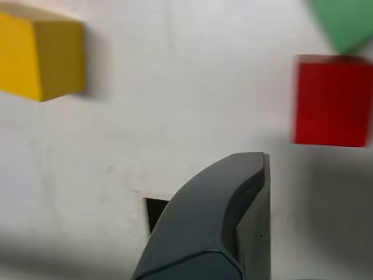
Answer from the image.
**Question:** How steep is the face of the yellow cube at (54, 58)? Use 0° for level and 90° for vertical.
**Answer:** 86 deg

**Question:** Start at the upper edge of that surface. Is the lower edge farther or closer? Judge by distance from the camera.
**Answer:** farther

